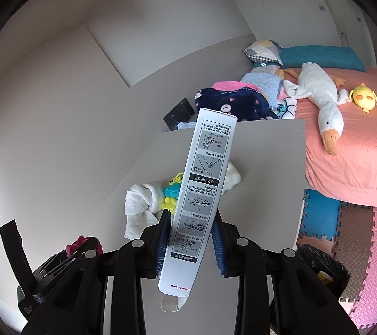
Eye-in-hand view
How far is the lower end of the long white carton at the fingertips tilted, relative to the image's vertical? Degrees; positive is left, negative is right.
15

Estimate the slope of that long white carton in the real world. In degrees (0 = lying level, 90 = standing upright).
33°

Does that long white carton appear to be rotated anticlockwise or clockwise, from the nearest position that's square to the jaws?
clockwise

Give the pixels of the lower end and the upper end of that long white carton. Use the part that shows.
(x=170, y=295) and (x=219, y=111)

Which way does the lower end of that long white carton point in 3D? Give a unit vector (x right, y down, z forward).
(-0.24, 0.97, 0.03)

